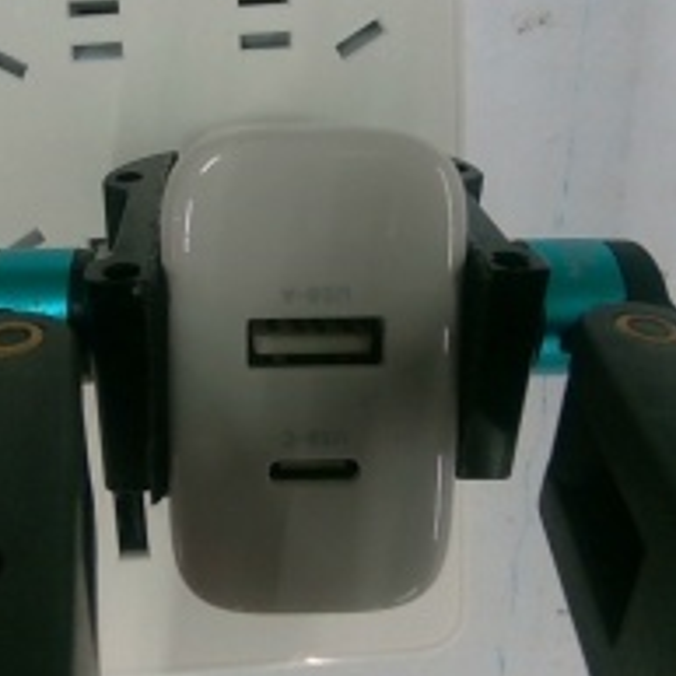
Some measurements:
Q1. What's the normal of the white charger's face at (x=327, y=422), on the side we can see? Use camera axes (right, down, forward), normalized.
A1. x=0.15, y=0.26, z=-0.96

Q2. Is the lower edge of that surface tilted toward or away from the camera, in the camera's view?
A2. away

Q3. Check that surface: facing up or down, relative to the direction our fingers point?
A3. up

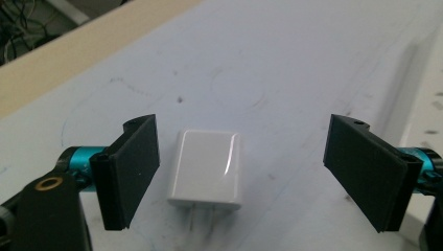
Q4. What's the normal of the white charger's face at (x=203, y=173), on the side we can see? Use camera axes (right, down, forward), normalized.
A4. x=0.04, y=-0.50, z=-0.86

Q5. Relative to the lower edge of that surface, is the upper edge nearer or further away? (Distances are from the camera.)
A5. further away

